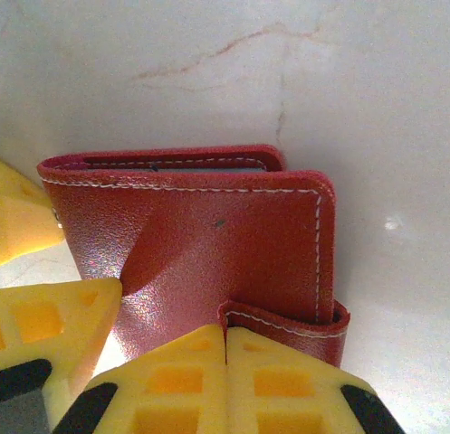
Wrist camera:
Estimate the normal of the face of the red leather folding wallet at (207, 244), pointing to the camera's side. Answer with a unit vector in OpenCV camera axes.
x=-0.33, y=0.46, z=-0.82
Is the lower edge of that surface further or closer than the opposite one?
further
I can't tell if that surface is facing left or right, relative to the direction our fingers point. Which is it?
left
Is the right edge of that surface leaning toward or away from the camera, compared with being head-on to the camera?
toward
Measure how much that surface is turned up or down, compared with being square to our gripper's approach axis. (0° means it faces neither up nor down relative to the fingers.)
down by 3°
